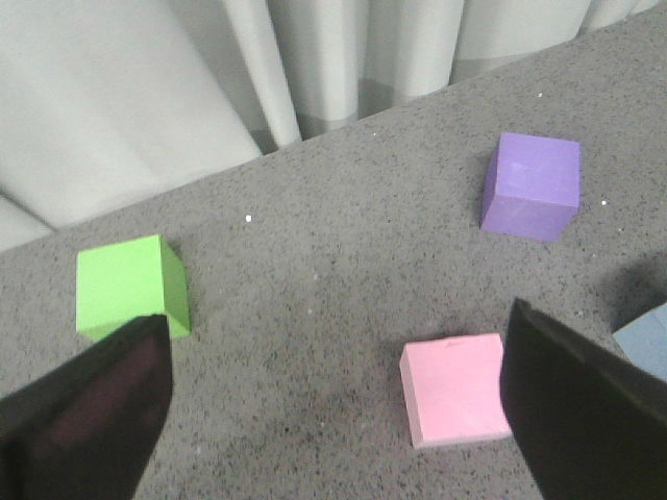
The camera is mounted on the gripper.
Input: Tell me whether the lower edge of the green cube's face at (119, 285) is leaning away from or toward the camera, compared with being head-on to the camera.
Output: Toward the camera.
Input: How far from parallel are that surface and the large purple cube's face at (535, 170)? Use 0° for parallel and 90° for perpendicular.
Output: 1 degree.
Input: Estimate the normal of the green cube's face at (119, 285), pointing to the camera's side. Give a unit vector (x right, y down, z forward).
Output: [-0.03, -0.41, -0.91]
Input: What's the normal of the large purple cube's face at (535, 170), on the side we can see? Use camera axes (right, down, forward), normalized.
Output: [-0.04, -0.40, -0.91]
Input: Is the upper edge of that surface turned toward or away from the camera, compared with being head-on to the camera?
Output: Away from the camera.
